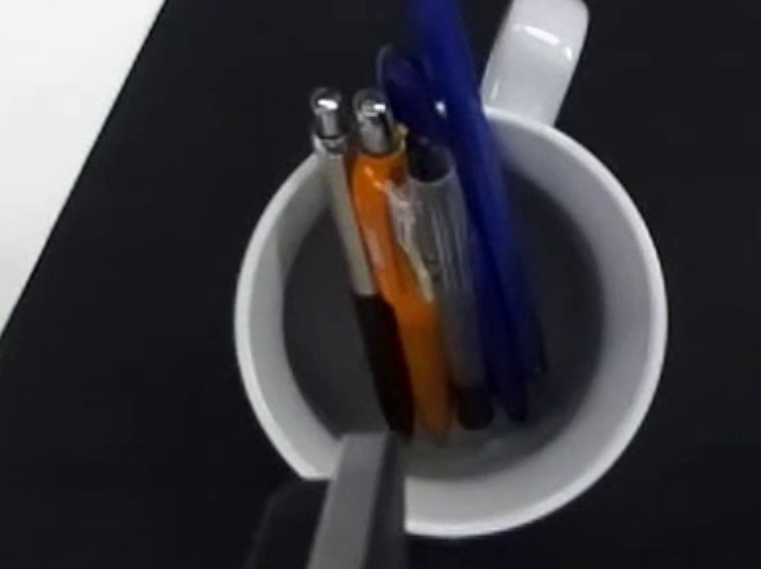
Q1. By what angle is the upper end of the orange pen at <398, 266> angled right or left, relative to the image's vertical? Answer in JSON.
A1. {"direction": "left", "degrees": 14}

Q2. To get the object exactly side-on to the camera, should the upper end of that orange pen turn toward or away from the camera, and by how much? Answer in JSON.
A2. {"turn": "away", "degrees": 47}

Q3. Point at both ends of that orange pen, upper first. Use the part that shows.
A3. <354, 92> and <442, 437>

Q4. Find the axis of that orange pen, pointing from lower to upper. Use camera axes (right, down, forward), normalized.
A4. x=-0.18, y=-0.66, z=-0.73

